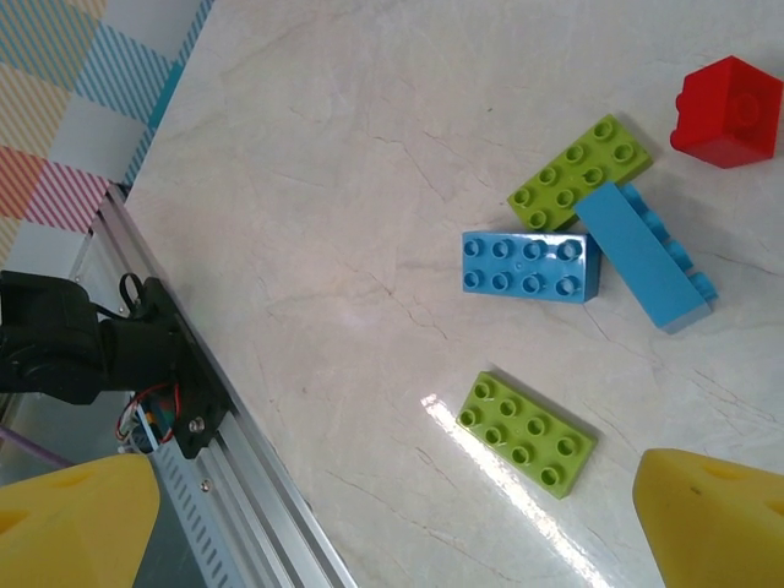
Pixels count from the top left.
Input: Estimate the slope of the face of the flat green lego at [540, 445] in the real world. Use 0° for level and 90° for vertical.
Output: 2°
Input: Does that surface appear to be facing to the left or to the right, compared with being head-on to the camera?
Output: To the left
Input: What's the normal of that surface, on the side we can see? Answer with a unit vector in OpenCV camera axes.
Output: [-0.59, -0.19, -0.78]
